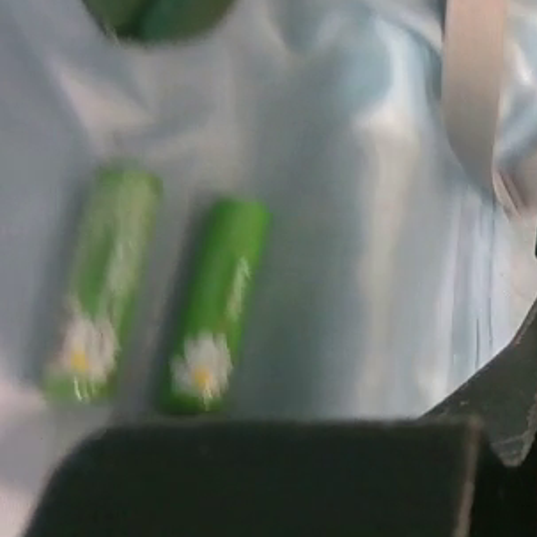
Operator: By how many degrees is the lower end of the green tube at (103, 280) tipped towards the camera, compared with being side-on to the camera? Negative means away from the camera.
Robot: 10
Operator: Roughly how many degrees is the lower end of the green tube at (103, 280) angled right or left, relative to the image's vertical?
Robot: Left by 13°
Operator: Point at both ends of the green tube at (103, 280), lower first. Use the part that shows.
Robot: (75, 401) and (130, 165)
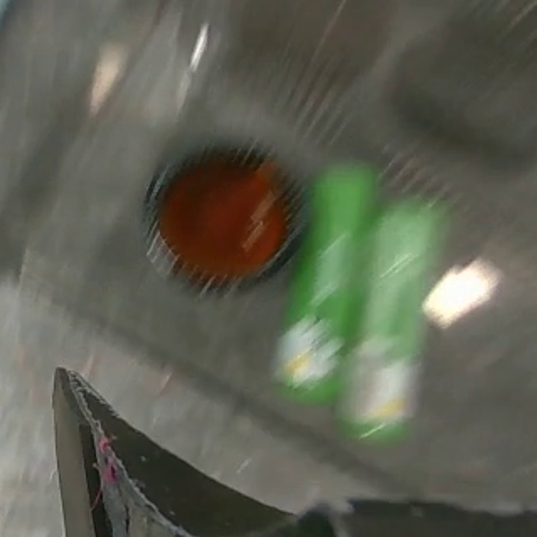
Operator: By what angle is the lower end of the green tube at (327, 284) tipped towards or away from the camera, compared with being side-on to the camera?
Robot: Towards by 1°
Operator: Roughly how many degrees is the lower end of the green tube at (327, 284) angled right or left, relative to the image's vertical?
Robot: Left by 11°
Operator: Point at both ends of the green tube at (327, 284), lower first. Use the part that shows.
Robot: (304, 400) and (349, 164)
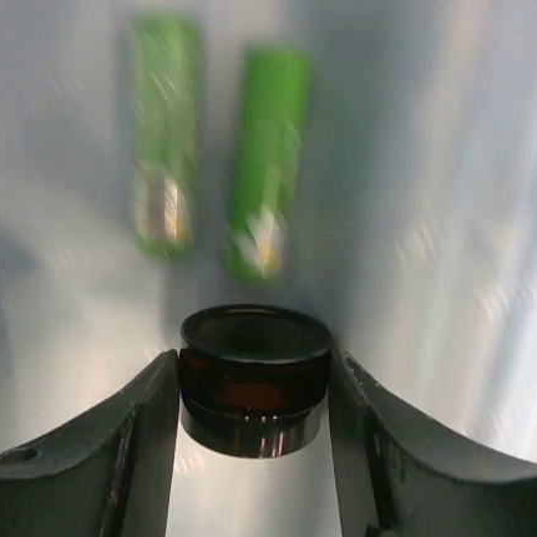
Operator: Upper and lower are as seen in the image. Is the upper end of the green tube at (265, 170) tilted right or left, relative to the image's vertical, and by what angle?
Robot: Right by 6°
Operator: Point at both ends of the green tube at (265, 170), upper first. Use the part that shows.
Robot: (279, 46) and (253, 281)
